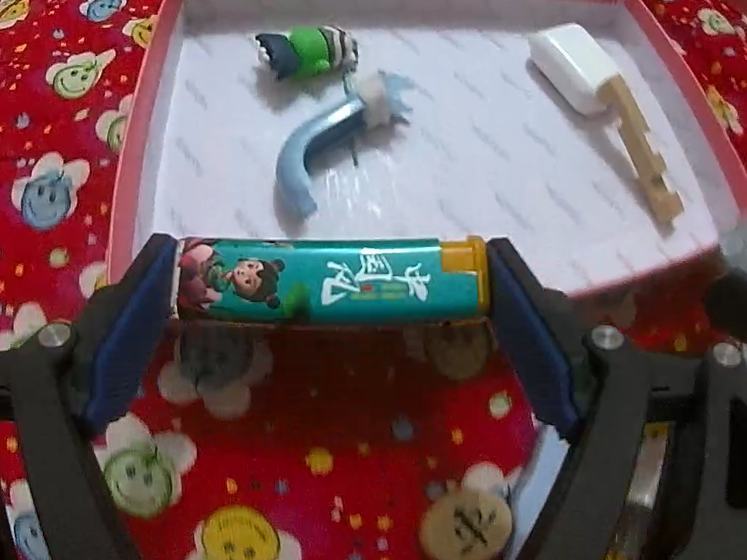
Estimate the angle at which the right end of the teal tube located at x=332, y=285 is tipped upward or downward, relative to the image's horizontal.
Down by 1 degree.

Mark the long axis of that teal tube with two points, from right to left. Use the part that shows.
x=490, y=281 and x=174, y=277

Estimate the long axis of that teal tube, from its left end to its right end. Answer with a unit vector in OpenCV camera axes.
[1.00, 0.00, 0.07]

